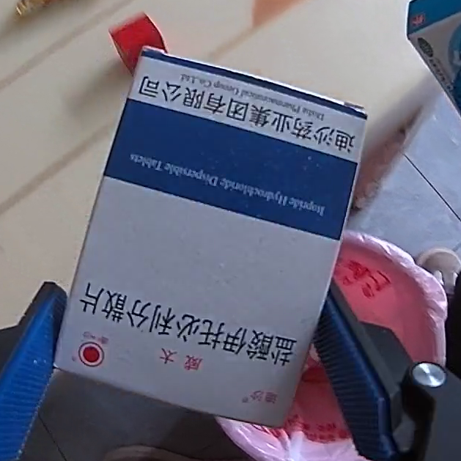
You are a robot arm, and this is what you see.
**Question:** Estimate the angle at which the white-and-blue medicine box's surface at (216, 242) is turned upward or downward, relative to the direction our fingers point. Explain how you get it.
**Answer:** Normal (right, down, forward): x=0.08, y=0.01, z=-1.00
Fingers: x=-0.09, y=-0.38, z=0.92
Result: 22° up

